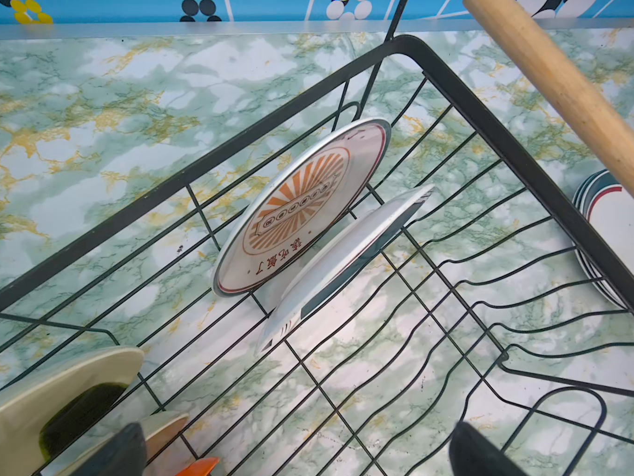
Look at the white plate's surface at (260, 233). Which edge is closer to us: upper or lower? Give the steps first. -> Normal (right, down, forward): (0.75, 0.61, -0.24)
Result: the upper edge
